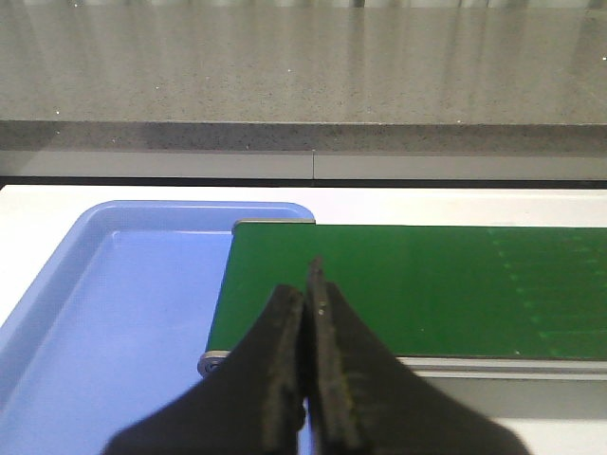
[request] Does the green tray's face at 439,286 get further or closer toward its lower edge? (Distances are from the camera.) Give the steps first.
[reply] Normal (right, down, forward): [-0.01, -0.79, -0.61]
Result: Closer.
